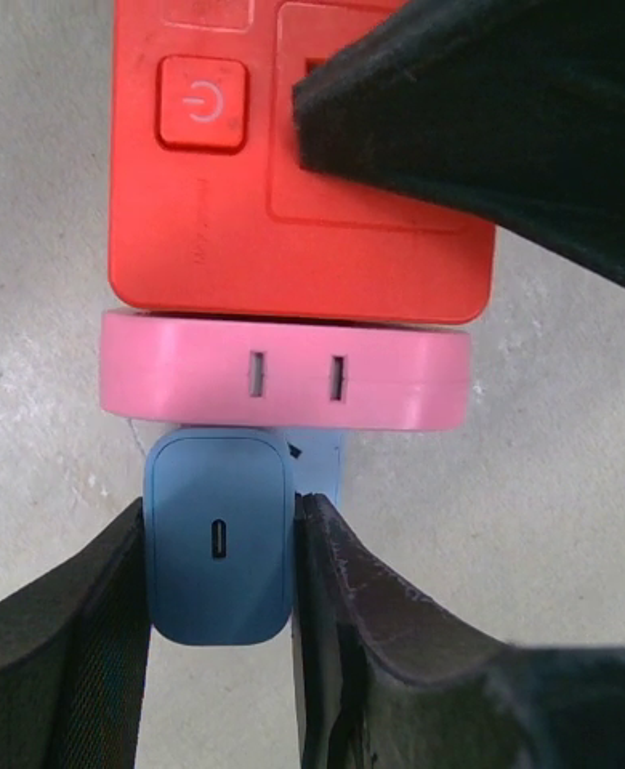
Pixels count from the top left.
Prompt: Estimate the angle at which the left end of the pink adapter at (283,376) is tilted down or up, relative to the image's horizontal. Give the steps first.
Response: Ends: left (98,370); right (470,382)
Result: 2° up

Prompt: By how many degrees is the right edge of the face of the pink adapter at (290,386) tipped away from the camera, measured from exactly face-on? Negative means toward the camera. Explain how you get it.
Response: Normal (right, down, forward): (0.11, 0.18, -0.98)
Result: 5

